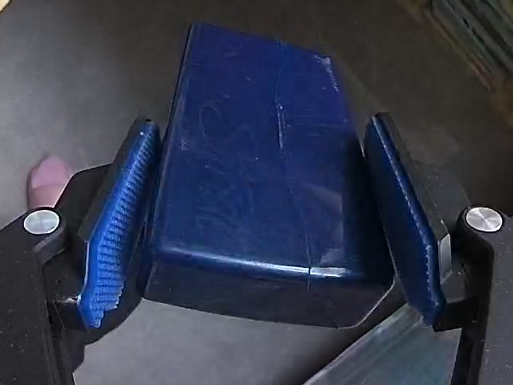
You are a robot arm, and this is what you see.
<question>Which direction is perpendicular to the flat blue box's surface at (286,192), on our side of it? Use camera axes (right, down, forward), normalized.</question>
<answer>x=0.24, y=-0.64, z=-0.73</answer>
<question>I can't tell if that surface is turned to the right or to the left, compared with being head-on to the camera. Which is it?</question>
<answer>right</answer>
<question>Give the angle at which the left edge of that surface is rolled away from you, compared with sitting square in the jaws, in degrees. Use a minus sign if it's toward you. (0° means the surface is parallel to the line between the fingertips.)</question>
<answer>-14</answer>
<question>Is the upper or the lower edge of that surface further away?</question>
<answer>upper</answer>
